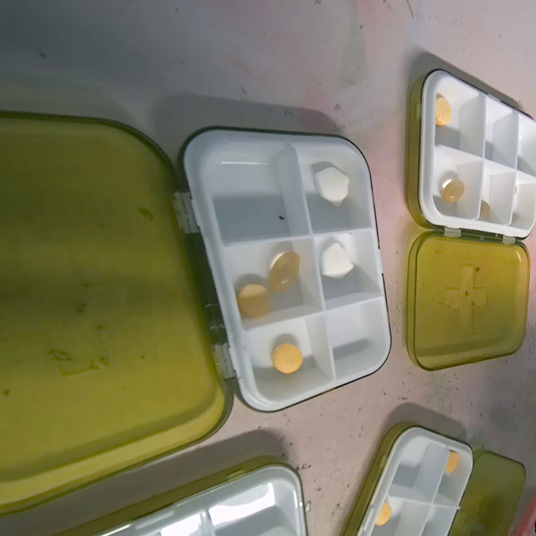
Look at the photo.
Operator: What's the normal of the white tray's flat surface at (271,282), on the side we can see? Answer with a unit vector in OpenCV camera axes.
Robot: [0.23, 0.07, -0.97]
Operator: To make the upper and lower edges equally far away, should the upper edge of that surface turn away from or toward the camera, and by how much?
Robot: turn it away from the camera by 6°
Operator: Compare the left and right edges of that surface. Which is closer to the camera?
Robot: left
